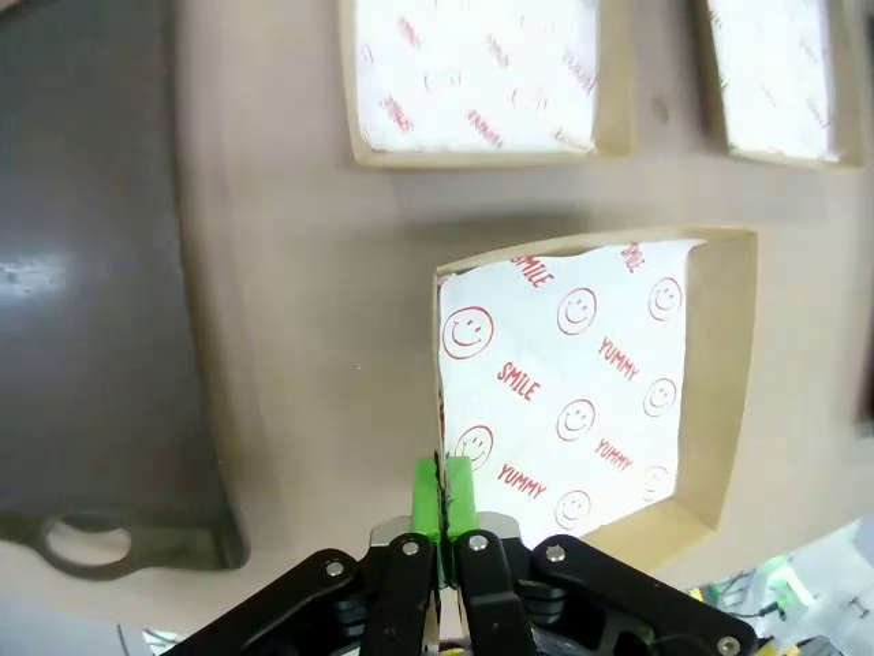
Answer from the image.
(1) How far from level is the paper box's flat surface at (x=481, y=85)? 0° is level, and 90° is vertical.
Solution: 0°
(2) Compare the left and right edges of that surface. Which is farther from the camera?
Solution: the right edge
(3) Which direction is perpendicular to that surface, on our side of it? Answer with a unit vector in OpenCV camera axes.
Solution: x=0.08, y=0.27, z=-0.96
